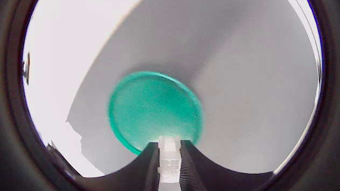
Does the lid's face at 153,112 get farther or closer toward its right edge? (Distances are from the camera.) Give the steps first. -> Normal (right, down, forward): (-0.08, 0.14, -0.99)
Result: closer
